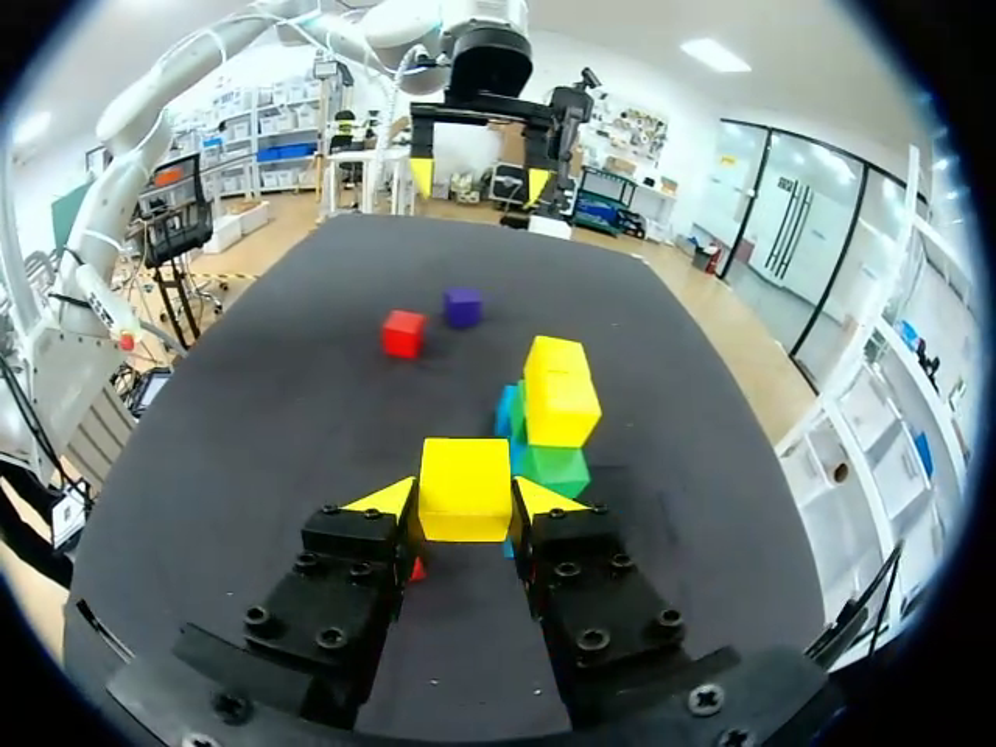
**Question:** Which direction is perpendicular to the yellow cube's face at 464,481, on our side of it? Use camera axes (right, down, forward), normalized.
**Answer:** [0.09, -0.73, -0.67]

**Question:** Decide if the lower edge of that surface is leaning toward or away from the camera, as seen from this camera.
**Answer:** toward

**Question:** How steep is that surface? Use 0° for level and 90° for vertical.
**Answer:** 5 deg

